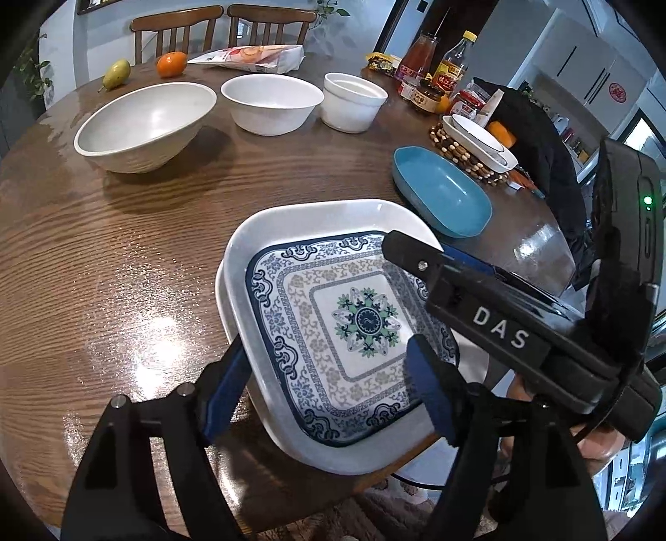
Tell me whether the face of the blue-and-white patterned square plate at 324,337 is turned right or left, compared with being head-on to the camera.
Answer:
right
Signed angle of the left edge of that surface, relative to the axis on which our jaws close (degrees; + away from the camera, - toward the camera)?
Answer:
-19
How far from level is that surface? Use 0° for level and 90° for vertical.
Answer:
6°
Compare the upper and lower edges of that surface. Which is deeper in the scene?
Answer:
upper
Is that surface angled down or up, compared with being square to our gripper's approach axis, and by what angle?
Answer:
up by 41°
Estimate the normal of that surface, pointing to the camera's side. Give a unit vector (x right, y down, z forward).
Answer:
x=0.33, y=-0.41, z=-0.85
